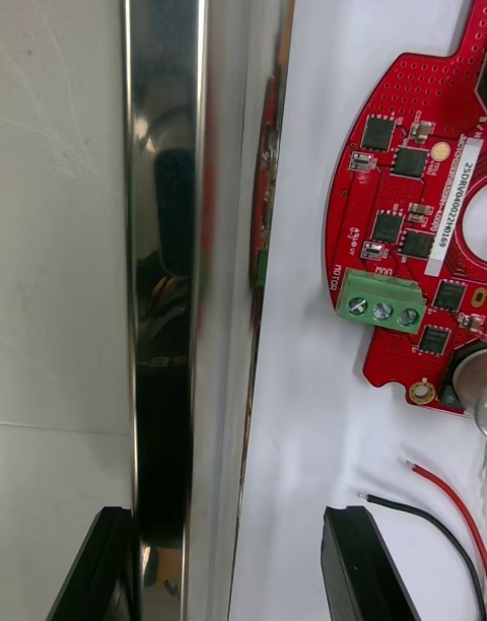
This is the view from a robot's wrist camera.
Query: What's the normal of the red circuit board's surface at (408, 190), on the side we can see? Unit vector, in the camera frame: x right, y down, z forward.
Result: [-0.13, 0.26, -0.96]
